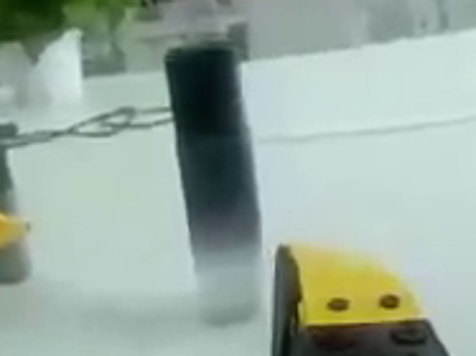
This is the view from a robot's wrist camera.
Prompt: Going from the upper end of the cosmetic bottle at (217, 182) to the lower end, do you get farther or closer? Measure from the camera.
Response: farther

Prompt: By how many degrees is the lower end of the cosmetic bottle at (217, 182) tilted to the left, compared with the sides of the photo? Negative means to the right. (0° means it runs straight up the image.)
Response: -8

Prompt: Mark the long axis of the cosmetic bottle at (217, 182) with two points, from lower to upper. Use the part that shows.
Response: (235, 320) and (194, 44)

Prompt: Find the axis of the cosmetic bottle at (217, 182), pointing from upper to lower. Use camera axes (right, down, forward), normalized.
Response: x=0.14, y=0.95, z=0.29

